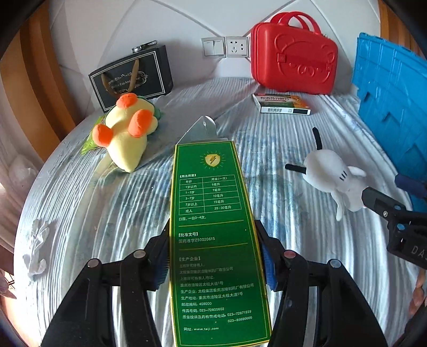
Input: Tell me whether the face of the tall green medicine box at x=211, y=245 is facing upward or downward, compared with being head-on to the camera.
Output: up
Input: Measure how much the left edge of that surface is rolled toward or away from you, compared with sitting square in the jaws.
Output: 3° away
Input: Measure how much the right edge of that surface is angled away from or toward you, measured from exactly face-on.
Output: 2° toward
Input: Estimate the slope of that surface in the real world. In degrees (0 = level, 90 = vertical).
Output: 3°
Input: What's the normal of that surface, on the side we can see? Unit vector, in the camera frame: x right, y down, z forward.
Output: (-0.03, -0.64, -0.77)
